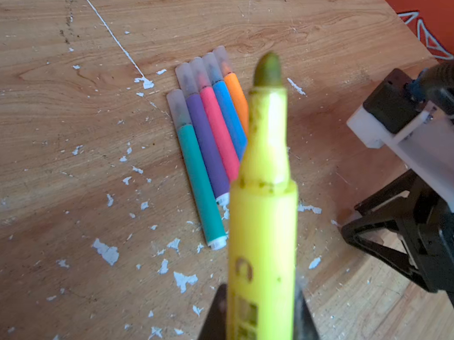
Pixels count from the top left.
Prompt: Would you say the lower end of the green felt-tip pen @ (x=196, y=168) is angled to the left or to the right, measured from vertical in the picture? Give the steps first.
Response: Ends: lower (x=218, y=249); upper (x=174, y=89)
Result: Right

